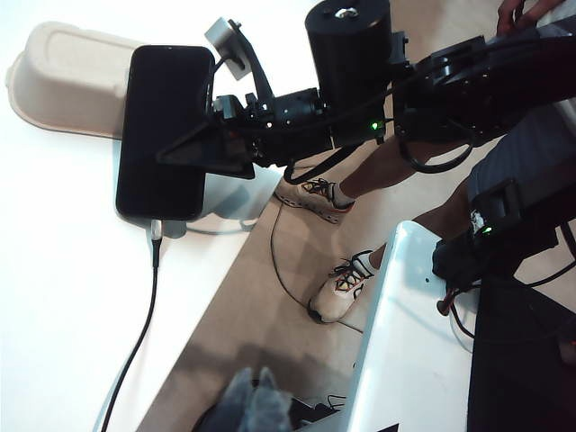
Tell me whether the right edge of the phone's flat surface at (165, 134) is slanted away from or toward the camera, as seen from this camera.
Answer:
away from the camera
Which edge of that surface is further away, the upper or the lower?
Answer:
the upper edge
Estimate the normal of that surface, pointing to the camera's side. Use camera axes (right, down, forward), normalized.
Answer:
[0.59, -0.12, -0.80]
